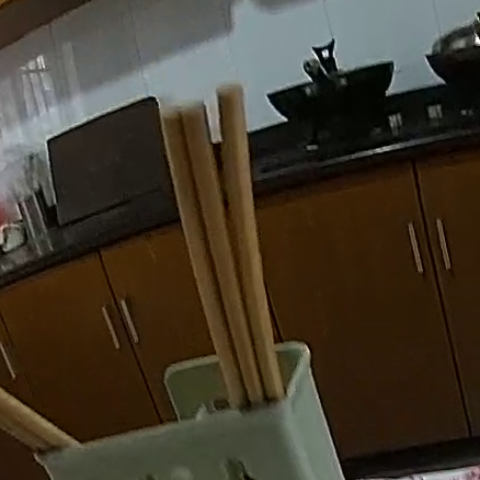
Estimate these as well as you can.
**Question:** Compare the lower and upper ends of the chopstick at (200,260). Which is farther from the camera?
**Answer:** Lower.

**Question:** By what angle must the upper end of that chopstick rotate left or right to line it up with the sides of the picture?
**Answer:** Turn it right by 14 degrees.

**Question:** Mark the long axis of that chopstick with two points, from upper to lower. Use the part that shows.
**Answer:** (169,112) and (241,408)

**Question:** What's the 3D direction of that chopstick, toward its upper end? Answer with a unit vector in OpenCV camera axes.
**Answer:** (-0.17, -0.80, -0.58)

